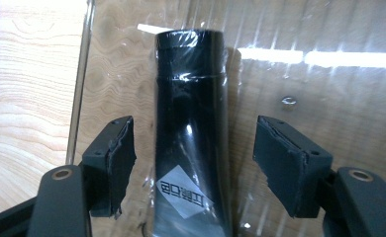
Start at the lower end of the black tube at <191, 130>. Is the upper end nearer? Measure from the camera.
yep
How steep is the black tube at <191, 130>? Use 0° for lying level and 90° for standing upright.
7 deg
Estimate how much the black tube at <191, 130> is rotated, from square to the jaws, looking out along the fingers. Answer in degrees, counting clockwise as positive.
-3
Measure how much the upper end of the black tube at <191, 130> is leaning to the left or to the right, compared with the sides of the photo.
left by 2 deg
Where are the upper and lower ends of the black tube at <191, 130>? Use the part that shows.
<188, 30> and <194, 236>
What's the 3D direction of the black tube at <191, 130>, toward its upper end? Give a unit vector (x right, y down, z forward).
[-0.03, -0.98, -0.21]
